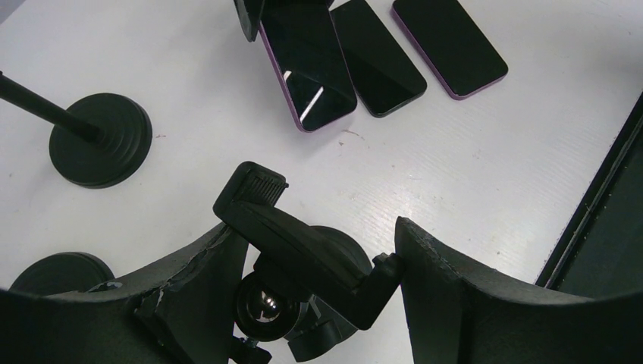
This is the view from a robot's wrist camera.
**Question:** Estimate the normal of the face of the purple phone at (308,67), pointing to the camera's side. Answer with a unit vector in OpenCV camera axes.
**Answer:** x=0.42, y=0.12, z=-0.90

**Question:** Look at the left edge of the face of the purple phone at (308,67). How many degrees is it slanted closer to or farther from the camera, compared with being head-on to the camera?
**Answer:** 23 degrees closer to the camera.

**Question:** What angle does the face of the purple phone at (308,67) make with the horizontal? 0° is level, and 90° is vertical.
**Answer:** 37 degrees.

